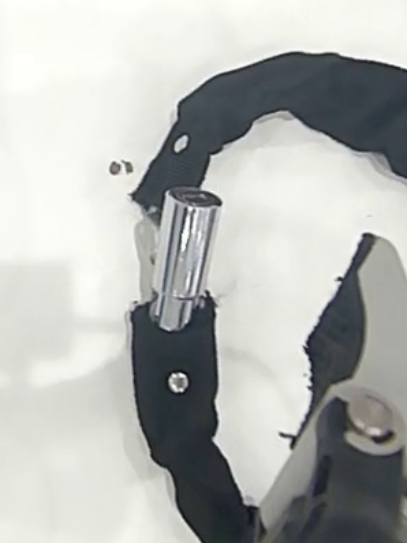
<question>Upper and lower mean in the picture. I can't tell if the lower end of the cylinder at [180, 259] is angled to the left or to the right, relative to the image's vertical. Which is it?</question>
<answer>Left.</answer>
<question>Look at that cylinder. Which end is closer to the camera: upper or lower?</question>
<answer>The upper end.</answer>
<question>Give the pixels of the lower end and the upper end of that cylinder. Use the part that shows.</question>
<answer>[168, 331] and [193, 187]</answer>
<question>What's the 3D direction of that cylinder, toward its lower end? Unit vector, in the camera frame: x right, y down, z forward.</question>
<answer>[-0.17, 0.89, 0.43]</answer>
